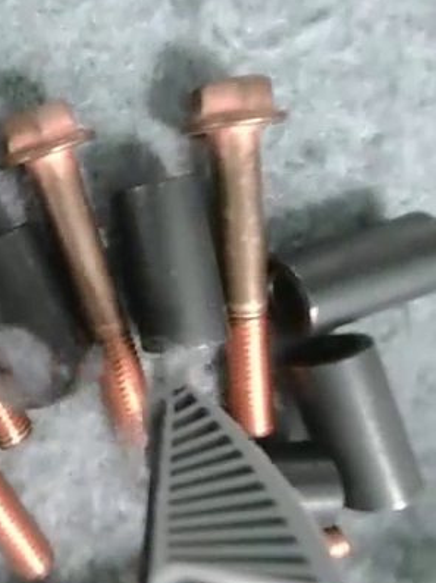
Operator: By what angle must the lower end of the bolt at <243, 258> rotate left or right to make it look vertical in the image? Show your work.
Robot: Ends: lower <257, 436>; upper <230, 78>
Result: Turn it 4° left.
